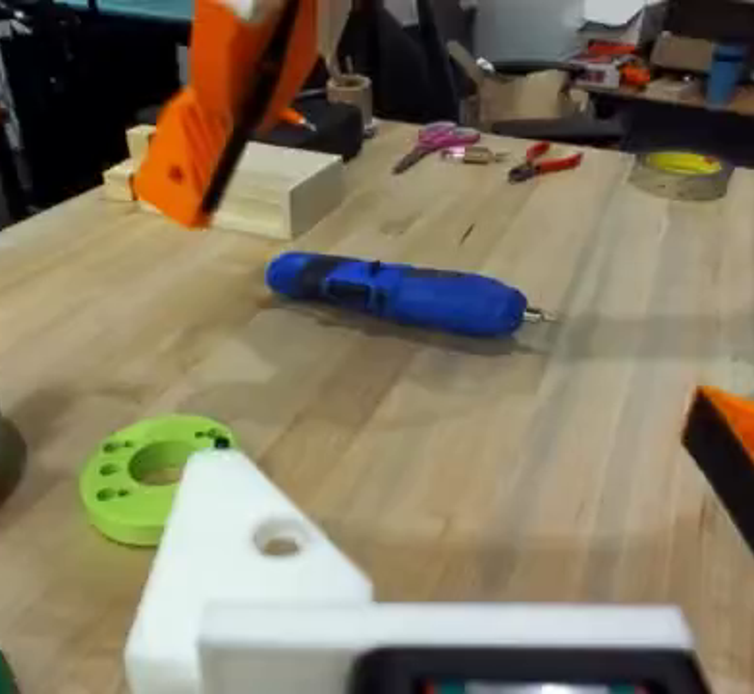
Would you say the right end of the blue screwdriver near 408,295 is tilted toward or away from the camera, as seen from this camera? Toward.
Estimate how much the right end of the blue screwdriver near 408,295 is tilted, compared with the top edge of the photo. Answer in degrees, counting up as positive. -10
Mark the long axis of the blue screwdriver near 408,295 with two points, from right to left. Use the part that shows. 552,320 and 267,269
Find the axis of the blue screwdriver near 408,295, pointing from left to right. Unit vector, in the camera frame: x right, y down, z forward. [0.93, 0.19, -0.32]
